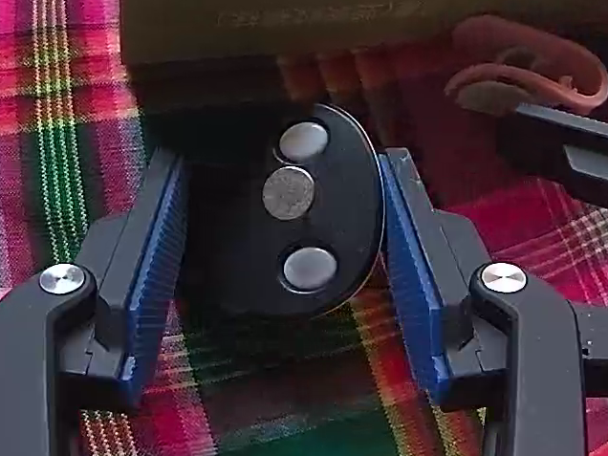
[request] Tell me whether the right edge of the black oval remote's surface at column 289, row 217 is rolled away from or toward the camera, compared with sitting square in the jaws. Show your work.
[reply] Normal (right, down, forward): (-0.18, -0.17, -0.97)
Line between the fingertips: (1.00, -0.01, 0.06)
Result: toward
